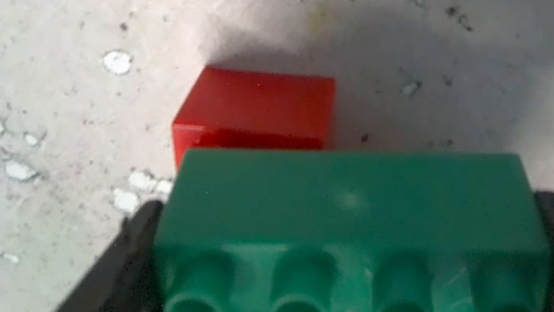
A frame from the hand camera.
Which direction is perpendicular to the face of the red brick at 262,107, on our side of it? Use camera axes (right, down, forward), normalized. x=-0.01, y=-0.77, z=-0.64
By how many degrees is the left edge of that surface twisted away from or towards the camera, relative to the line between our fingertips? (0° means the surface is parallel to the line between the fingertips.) 2 degrees towards the camera.
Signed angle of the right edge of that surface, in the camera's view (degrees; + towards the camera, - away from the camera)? 2
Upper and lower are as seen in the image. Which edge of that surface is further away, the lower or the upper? The upper edge.
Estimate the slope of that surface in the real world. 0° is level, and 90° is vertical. 88 degrees.
